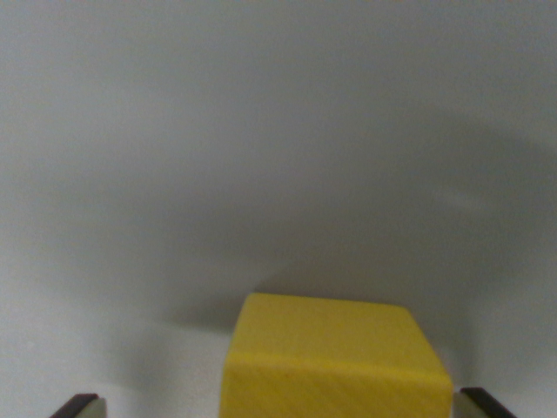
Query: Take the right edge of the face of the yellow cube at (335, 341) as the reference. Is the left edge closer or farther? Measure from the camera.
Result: closer
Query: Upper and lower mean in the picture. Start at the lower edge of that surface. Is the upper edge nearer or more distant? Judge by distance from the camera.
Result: more distant
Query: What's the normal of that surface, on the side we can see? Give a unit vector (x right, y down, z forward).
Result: x=0.09, y=-0.98, z=-0.15
